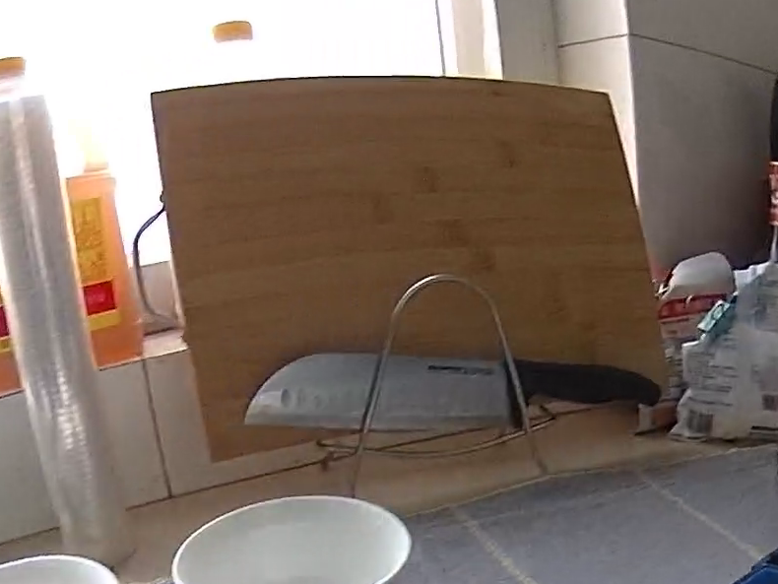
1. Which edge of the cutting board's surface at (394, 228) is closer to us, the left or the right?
the left edge
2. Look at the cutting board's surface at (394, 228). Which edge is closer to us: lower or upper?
the lower edge
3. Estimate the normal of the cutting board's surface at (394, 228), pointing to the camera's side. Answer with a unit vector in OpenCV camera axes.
[0.34, -0.21, -0.92]
